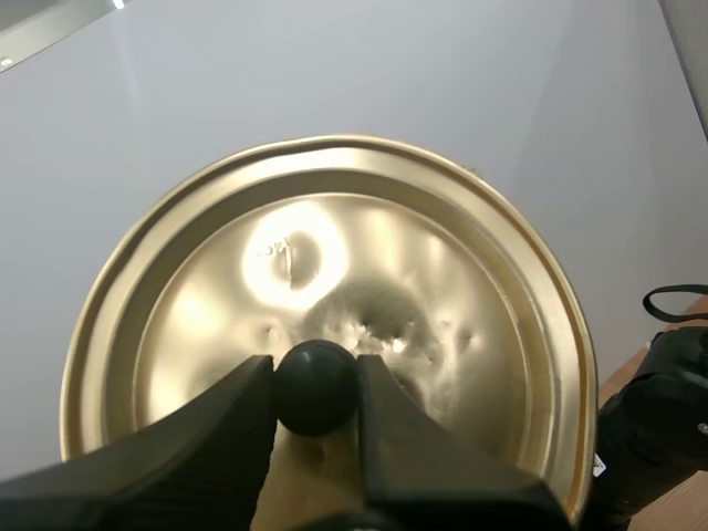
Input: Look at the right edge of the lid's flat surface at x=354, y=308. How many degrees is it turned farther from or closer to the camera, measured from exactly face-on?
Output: Closer by 5 deg.
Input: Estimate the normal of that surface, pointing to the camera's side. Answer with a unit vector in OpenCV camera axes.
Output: x=-0.08, y=-0.17, z=-0.98
